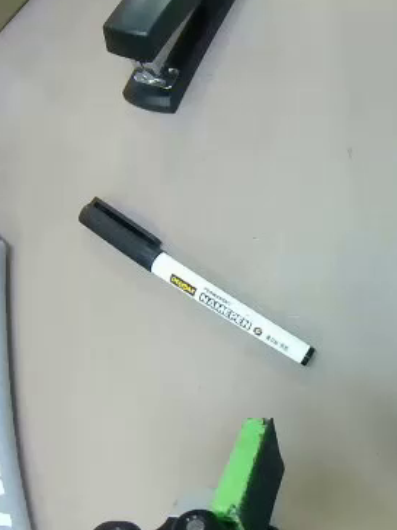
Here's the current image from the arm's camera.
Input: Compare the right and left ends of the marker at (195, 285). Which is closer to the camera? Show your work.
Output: Ends: right (309, 360); left (84, 206)
Axis, left to right (right, down, forward): [0.81, 0.54, -0.23]
Result: The right end.
